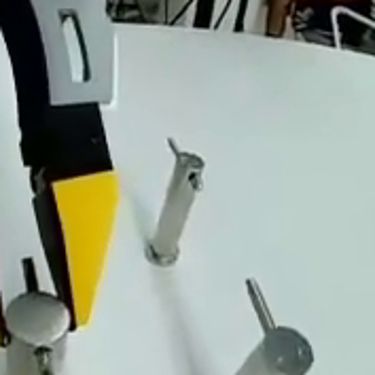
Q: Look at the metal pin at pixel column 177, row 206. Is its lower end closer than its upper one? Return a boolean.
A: false
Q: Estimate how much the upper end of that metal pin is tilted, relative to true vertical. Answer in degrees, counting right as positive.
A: 1
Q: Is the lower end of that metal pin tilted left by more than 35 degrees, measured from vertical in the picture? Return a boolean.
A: false
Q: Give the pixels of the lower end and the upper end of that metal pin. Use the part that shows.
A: column 157, row 264 and column 195, row 146
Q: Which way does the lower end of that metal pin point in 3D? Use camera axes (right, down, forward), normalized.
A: (-0.26, 0.77, 0.58)
